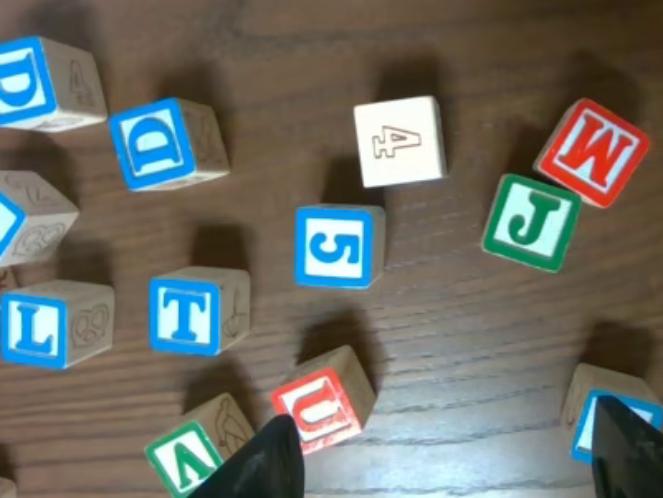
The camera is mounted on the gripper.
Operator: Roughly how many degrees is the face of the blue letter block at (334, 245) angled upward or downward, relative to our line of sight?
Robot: 8 degrees down
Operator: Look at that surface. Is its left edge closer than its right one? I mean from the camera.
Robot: no
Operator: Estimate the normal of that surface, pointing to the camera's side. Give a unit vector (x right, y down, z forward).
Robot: x=-0.27, y=0.14, z=-0.95
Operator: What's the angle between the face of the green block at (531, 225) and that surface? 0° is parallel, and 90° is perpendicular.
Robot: 0 degrees
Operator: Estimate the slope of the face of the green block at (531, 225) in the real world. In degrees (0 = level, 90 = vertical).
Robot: 1 degree
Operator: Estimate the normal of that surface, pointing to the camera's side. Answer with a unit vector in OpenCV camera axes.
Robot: x=-0.27, y=0.15, z=-0.95
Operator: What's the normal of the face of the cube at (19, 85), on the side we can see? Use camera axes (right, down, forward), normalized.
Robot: x=-0.27, y=0.14, z=-0.95
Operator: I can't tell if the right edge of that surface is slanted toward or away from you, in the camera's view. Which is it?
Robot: toward
